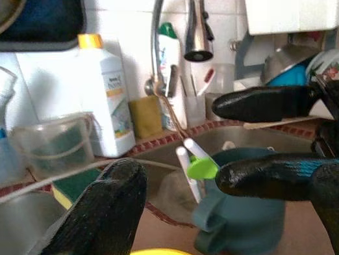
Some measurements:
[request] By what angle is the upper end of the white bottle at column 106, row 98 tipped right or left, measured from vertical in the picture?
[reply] 12 degrees left.
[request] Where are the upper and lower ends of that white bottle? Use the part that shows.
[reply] column 92, row 33 and column 118, row 156
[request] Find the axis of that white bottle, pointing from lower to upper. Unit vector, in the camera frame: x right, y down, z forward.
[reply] [-0.12, -0.96, -0.25]
